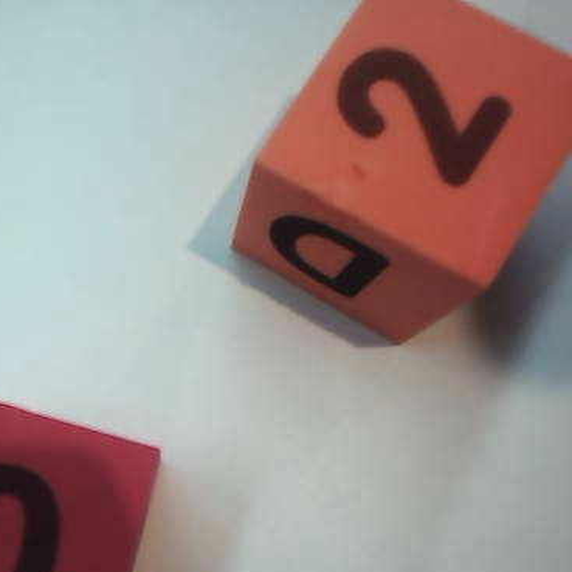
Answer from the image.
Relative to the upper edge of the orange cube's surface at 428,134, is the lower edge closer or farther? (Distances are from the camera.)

closer

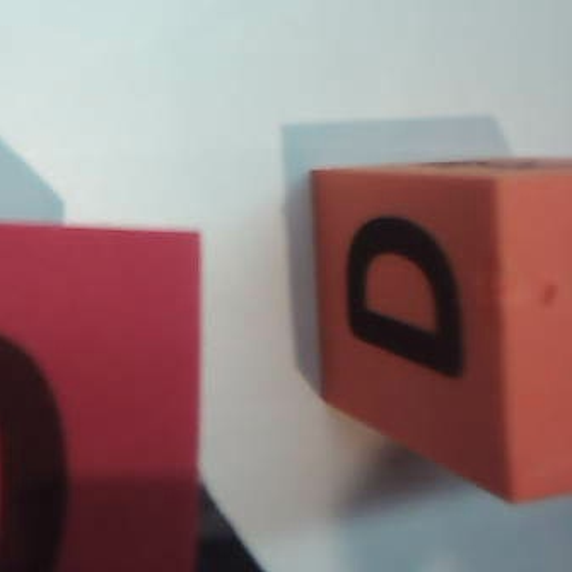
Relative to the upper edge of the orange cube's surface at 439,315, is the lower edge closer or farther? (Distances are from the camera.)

farther

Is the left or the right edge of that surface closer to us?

right

